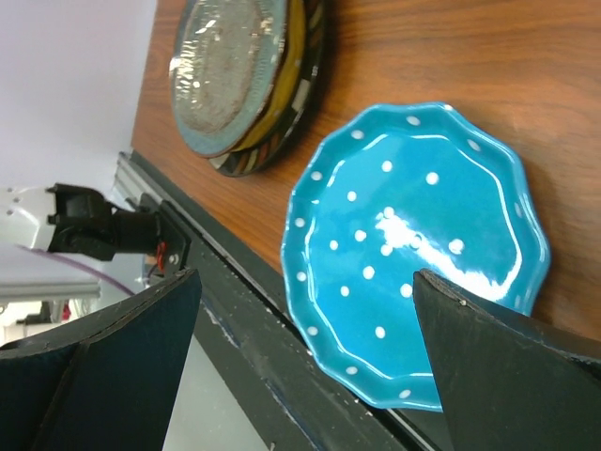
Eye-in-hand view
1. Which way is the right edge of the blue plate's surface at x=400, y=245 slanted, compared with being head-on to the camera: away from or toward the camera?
Toward.
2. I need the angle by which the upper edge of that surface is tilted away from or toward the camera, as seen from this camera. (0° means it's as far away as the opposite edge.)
1° away.
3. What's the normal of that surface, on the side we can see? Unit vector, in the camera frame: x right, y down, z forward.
[-0.76, -0.06, -0.65]
